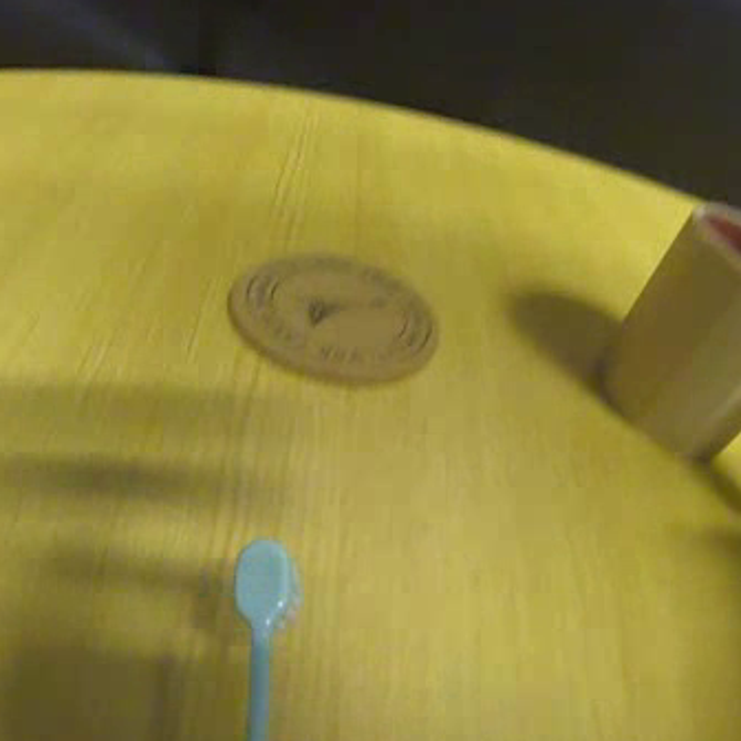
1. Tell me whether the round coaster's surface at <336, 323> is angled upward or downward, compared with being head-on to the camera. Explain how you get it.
Normal (right, down, forward): x=0.26, y=-0.72, z=-0.65
Result: Up
